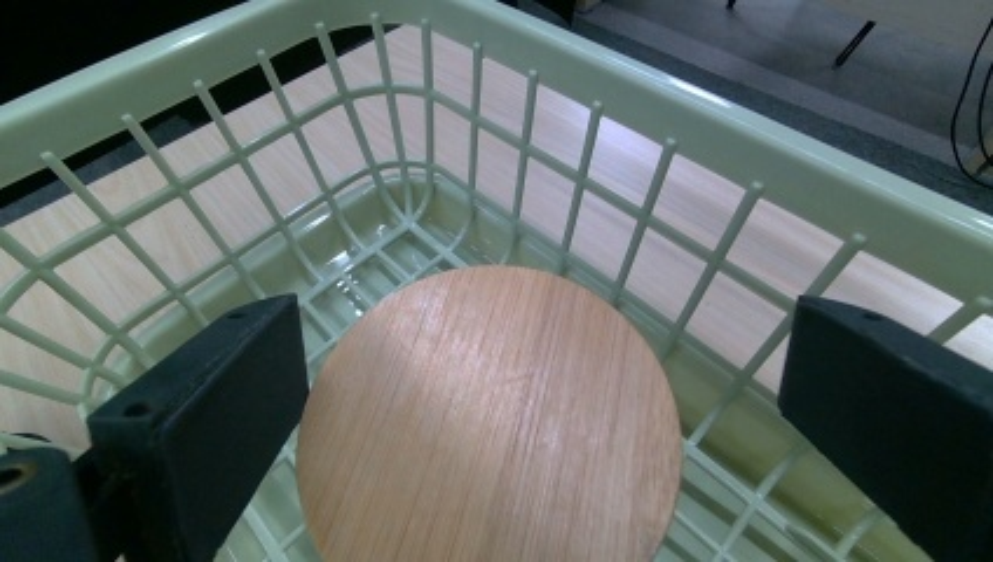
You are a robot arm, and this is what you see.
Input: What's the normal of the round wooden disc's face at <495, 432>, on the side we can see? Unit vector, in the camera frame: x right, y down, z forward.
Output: (-0.07, -0.58, -0.81)
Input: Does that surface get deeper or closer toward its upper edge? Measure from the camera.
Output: deeper
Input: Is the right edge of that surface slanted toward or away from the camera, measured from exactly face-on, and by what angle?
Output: toward the camera by 4 deg
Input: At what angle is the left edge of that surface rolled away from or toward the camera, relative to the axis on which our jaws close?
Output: away from the camera by 4 deg
